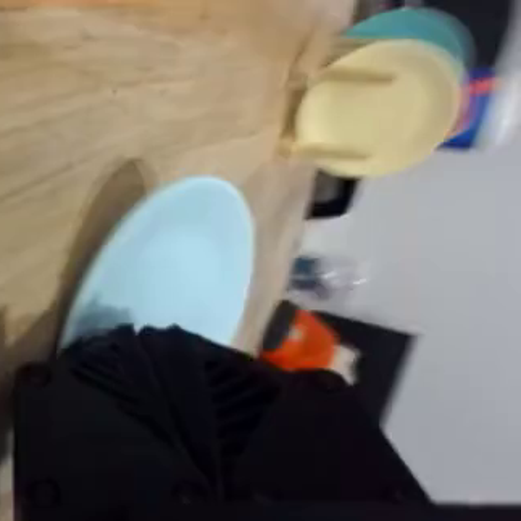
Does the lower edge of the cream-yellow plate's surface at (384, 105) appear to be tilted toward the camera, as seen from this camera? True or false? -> false
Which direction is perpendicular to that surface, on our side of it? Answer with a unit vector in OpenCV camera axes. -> [-0.06, 0.58, -0.81]
